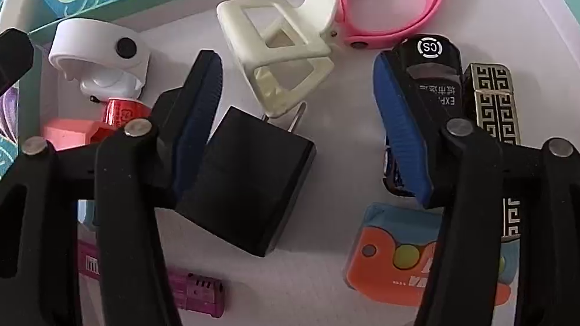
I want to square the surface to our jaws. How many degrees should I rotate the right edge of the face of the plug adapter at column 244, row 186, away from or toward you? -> turn it 6 degrees away from me
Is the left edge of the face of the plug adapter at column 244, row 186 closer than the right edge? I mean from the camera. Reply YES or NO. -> NO
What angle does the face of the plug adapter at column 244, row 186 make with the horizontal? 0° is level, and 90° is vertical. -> 5 degrees
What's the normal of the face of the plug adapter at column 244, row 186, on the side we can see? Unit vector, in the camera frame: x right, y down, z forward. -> [-0.12, -0.12, -0.99]
